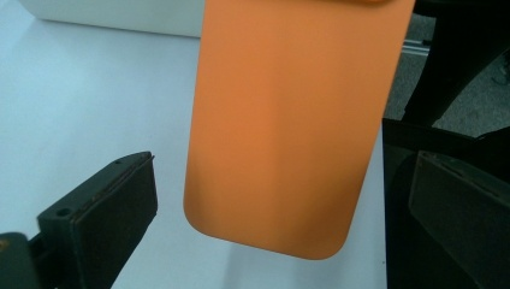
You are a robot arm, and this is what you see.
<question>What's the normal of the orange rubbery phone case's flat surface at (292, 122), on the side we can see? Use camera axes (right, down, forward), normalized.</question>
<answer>x=-0.12, y=0.21, z=-0.97</answer>
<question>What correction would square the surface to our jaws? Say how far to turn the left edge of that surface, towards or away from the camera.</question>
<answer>Turn it towards the camera by 7°.</answer>
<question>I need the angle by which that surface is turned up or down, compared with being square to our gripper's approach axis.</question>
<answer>Up by 5°.</answer>
